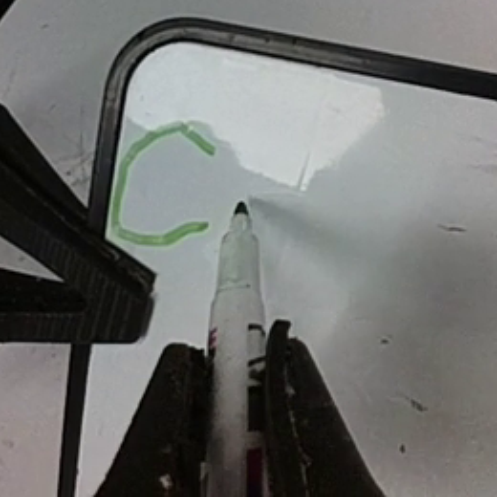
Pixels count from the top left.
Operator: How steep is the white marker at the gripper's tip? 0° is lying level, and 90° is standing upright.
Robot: 26 degrees.
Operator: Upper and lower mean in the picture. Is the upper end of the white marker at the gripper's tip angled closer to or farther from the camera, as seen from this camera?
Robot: Farther.
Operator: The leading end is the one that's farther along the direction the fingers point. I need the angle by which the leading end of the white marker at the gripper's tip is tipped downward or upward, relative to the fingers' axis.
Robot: 15 degrees down.
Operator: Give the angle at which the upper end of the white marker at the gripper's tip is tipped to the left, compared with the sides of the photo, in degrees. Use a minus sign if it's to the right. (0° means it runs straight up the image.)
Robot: -2
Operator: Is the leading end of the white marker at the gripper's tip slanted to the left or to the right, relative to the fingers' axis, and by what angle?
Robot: 2 degrees right.
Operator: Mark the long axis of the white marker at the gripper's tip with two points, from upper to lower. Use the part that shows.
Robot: column 241, row 203 and column 232, row 496
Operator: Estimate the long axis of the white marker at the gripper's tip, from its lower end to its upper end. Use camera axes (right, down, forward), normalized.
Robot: (0.00, -0.49, 0.87)
